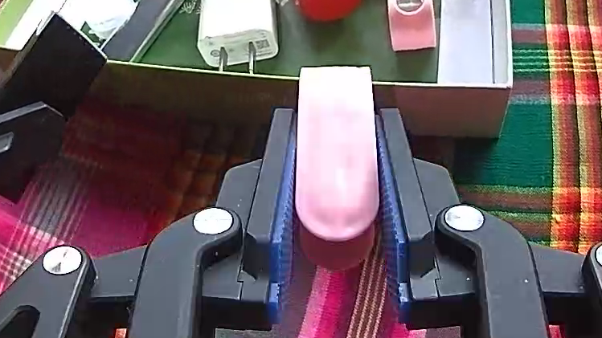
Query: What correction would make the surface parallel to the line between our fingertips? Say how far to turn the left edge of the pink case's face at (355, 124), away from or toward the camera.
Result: Turn it toward the camera by 2°.
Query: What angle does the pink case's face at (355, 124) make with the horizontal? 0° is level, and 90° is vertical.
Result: 8°.
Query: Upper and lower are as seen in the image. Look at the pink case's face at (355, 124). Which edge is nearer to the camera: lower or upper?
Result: Lower.
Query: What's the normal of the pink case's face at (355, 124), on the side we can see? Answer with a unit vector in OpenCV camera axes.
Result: [-0.08, -0.43, -0.90]
